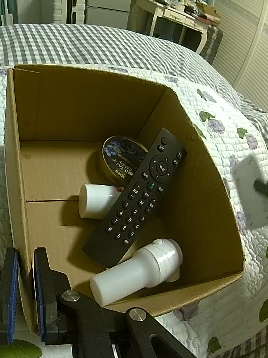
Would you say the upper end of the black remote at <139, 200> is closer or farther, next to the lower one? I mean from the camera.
farther

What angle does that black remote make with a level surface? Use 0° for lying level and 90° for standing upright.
28 deg

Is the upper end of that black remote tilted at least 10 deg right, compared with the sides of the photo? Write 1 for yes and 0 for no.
1

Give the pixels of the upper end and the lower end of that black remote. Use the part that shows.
<175, 135> and <96, 261>

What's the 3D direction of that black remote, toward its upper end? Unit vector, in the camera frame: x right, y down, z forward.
x=0.53, y=-0.81, z=0.25

